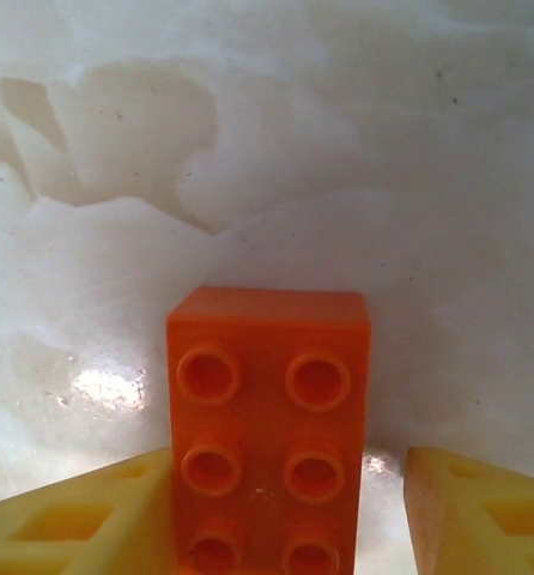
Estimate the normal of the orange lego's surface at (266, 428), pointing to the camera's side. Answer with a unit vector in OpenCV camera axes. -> [-0.11, 0.24, -0.97]
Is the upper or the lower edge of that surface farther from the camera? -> the lower edge
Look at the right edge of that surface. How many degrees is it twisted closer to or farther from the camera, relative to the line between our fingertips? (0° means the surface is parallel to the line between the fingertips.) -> closer to the camera by 3°
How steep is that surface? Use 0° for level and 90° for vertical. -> 1°
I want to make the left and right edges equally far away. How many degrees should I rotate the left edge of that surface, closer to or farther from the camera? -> turn it closer to the camera by 7°
